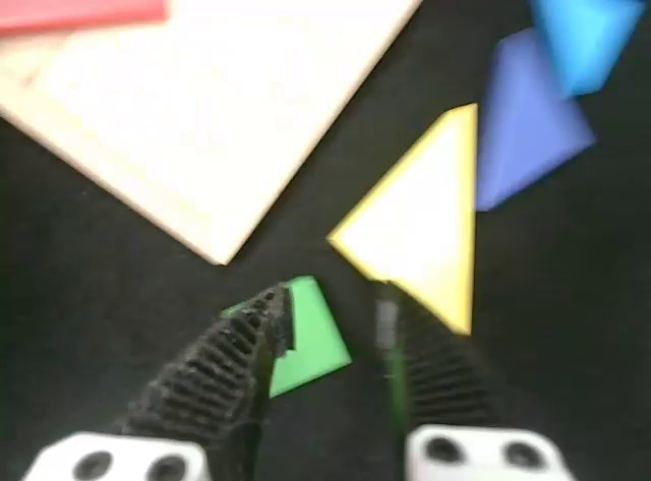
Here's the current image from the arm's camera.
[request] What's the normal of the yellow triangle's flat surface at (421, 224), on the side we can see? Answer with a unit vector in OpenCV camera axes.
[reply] (0.15, 0.13, -0.98)
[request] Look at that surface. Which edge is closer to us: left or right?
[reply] left
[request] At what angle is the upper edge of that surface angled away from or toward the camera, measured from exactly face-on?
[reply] toward by 6 degrees
